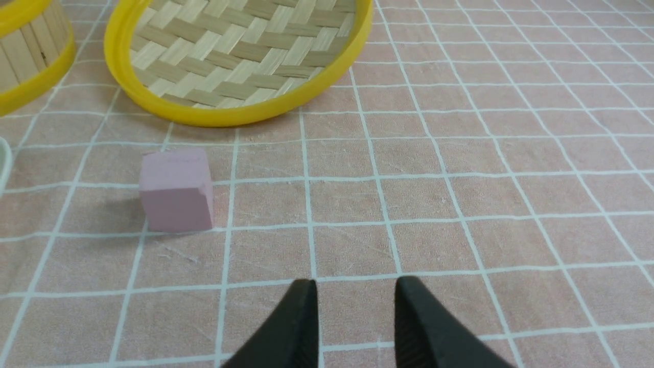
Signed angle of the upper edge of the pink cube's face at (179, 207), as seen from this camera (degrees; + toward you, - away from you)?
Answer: 44
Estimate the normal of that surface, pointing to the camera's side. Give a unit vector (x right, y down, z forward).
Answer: (0.13, 0.66, -0.74)
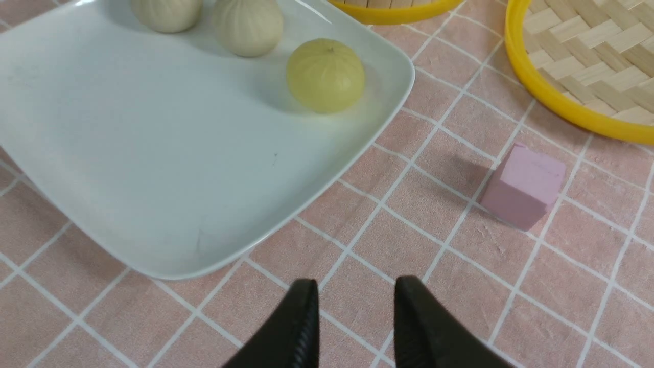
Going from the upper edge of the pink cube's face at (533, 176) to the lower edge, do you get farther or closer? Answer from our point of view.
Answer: closer
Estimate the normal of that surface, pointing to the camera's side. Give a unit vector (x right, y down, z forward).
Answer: (0.05, -0.50, -0.86)
